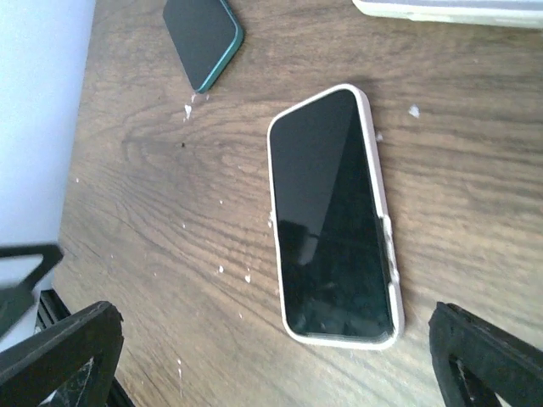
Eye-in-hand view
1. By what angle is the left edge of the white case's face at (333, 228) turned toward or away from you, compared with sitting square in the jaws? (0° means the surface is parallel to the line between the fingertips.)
away by 41 degrees
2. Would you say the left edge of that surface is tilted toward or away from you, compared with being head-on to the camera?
away
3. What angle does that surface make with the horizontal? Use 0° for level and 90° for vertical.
1 degree
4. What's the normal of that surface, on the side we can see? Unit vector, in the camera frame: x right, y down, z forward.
(-0.66, -0.08, -0.74)
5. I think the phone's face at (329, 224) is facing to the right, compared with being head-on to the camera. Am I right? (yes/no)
no
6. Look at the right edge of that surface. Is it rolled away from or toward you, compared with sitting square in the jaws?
toward
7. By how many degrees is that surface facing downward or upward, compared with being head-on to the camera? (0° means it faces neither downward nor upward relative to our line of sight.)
up by 2 degrees
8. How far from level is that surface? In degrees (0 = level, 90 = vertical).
1 degree
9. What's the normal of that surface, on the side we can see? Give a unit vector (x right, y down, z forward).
(-0.67, -0.08, -0.74)
